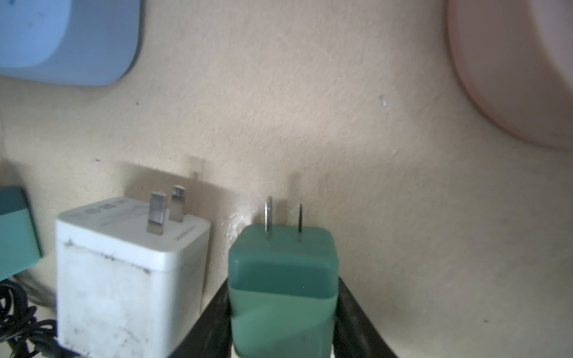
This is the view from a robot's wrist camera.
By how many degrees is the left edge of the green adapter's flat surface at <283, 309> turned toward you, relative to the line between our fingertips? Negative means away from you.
-4
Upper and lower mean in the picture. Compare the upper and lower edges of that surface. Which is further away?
lower
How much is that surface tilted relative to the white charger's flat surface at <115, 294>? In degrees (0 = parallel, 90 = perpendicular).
6°
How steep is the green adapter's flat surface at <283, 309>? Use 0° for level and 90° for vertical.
6°
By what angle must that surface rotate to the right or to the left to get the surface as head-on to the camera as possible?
turn it 4° right
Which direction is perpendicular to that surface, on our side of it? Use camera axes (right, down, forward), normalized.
(-0.04, 0.14, -0.99)
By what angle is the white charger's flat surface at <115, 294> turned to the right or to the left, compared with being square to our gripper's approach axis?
9° left
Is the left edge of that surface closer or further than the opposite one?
further
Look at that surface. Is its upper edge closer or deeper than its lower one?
closer
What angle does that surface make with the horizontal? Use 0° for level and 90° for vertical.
1°
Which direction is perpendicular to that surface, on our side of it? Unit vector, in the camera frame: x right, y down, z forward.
(-0.13, 0.18, -0.98)
